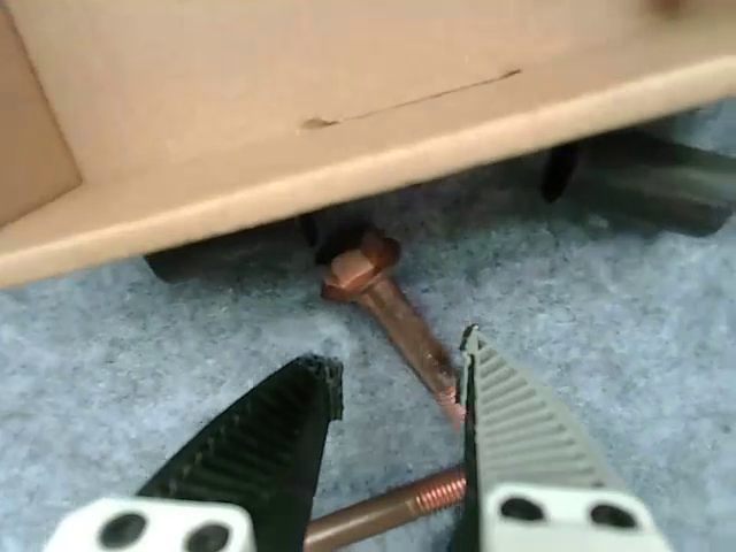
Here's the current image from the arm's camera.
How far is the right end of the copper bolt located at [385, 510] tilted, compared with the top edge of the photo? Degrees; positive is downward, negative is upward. -19
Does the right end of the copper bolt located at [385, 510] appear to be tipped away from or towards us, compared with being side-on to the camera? Towards.
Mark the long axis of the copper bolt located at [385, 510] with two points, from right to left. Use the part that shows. [466, 482] and [302, 540]
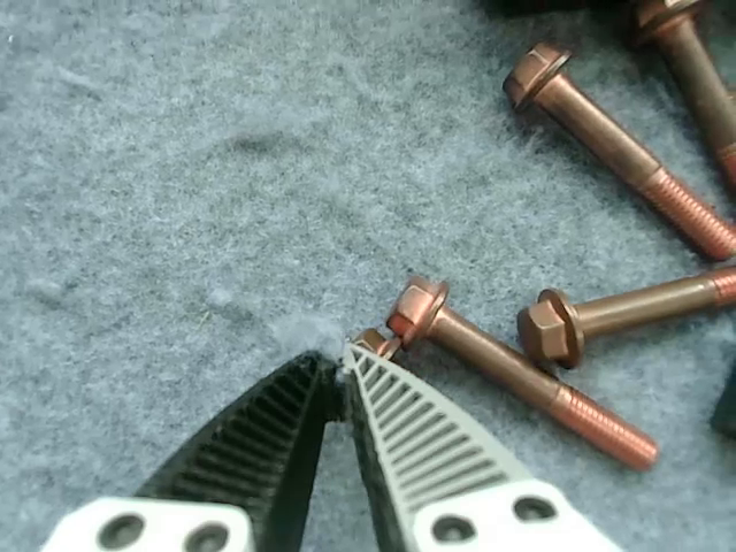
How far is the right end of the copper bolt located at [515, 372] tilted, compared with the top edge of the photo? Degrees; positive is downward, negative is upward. 33
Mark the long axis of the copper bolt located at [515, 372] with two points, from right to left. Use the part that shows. [654, 463] and [399, 296]
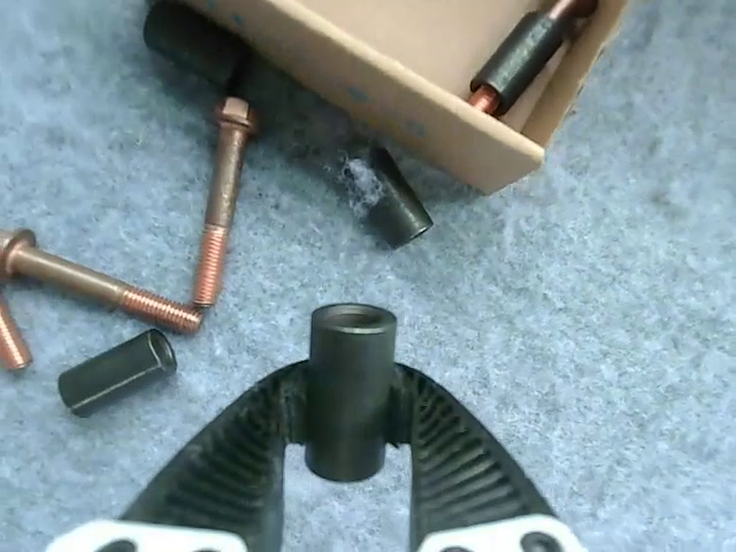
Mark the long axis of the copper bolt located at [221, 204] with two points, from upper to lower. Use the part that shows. [240, 99] and [202, 307]
